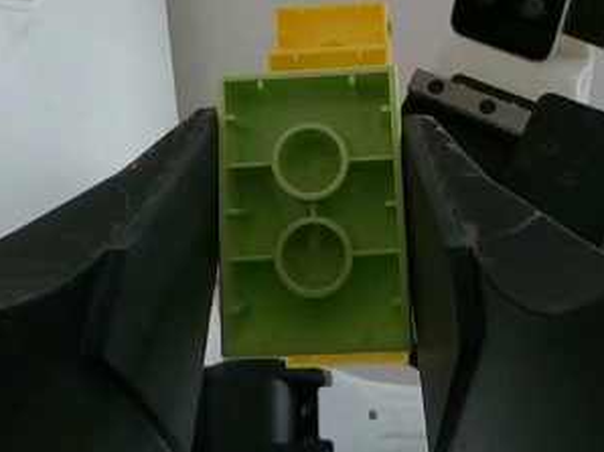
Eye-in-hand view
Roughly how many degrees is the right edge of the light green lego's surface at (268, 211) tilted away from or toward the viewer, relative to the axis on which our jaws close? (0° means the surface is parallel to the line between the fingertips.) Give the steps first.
Normal (right, down, forward): (-0.13, -0.09, -0.99)
Line between the fingertips: (1.00, 0.00, -0.07)
Result: toward by 4 deg
